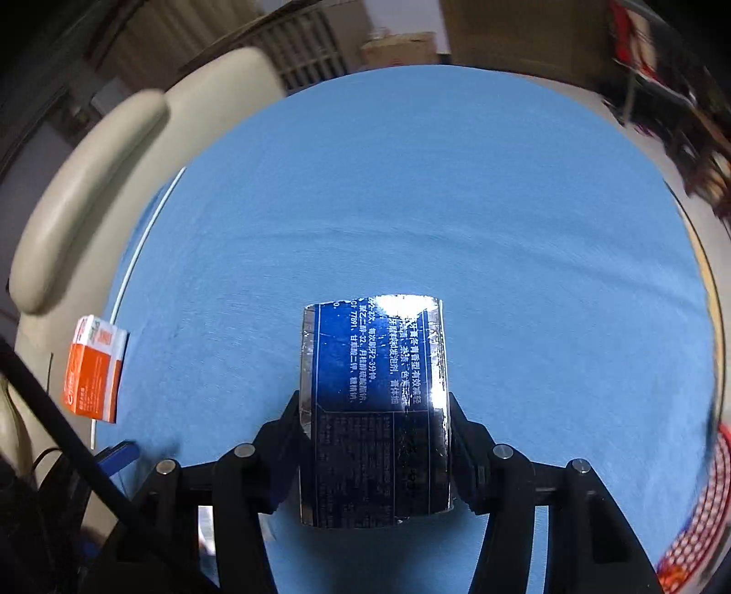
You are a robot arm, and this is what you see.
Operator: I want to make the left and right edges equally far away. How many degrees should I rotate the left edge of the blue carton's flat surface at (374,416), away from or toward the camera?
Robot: turn it toward the camera by 6 degrees
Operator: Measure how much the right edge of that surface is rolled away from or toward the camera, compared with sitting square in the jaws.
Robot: toward by 7 degrees
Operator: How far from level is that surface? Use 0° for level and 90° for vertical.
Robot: 9 degrees
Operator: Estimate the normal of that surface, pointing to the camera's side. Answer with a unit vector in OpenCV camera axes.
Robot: x=-0.13, y=-0.42, z=-0.90
